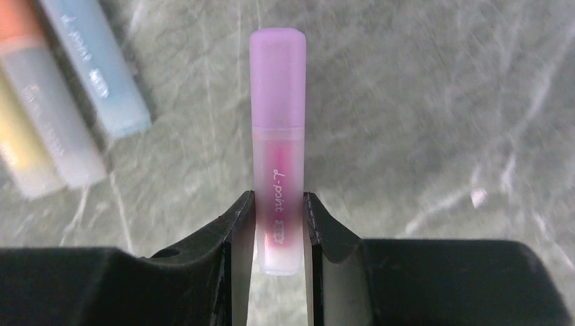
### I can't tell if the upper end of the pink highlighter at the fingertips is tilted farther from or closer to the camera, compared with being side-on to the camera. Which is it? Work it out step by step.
Ends: upper (276, 28); lower (278, 275)
Axis, lower to upper (right, down, forward): x=0.00, y=-0.96, z=-0.27
Result: Closer to the camera.

